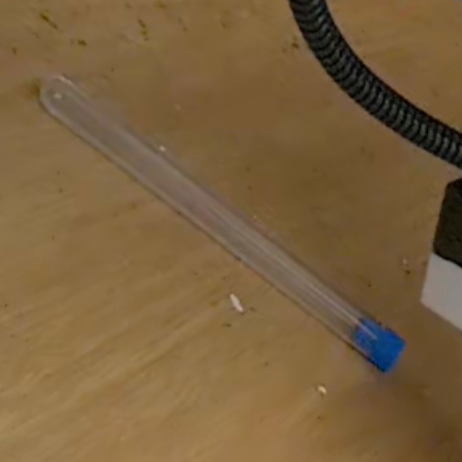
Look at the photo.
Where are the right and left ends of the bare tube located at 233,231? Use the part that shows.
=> 397,359 and 43,82
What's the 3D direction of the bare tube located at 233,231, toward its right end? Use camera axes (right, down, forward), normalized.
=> x=0.82, y=0.57, z=-0.05
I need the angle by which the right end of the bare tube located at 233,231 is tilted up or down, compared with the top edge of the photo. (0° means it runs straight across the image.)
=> Down by 38°
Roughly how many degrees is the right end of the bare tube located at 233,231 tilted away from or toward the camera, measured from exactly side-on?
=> Toward by 3°
